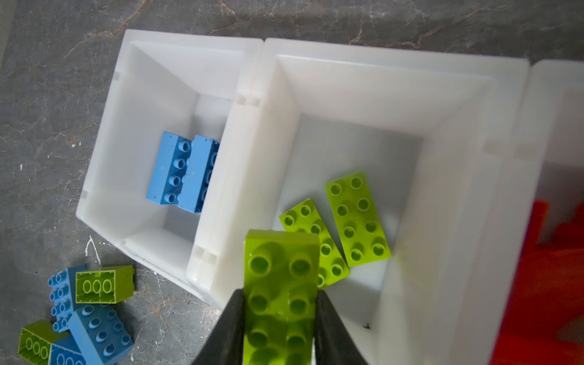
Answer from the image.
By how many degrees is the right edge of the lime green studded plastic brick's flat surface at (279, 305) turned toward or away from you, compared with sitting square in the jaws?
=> Toward by 2 degrees.
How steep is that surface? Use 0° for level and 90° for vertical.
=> 20 degrees.
